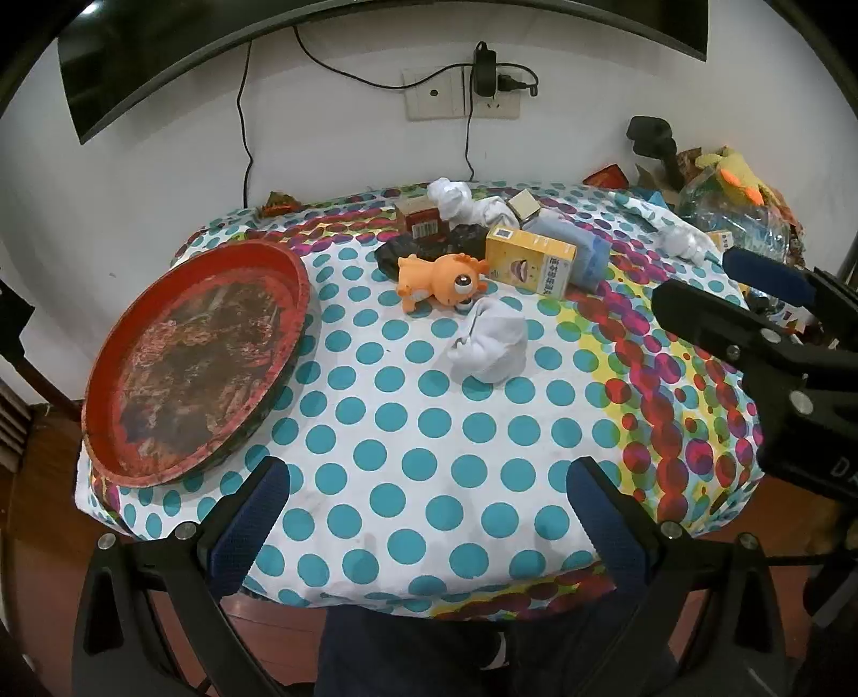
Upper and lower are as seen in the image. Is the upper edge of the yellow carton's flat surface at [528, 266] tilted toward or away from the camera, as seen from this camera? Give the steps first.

Normal (right, down, forward): x=-0.47, y=0.69, z=-0.54
Result: Toward the camera.

